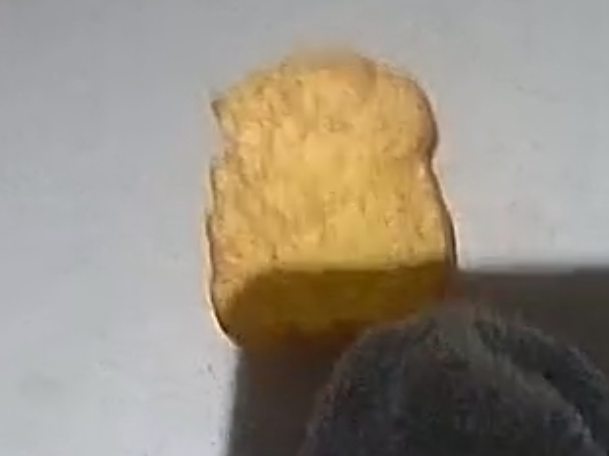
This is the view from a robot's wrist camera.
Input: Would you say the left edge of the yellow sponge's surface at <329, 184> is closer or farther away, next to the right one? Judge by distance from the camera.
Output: Farther away.
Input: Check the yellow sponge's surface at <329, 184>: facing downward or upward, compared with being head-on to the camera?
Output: Up.
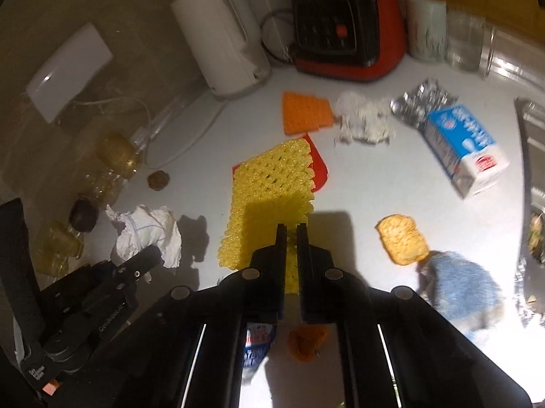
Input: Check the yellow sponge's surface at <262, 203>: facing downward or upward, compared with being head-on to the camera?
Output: Up.
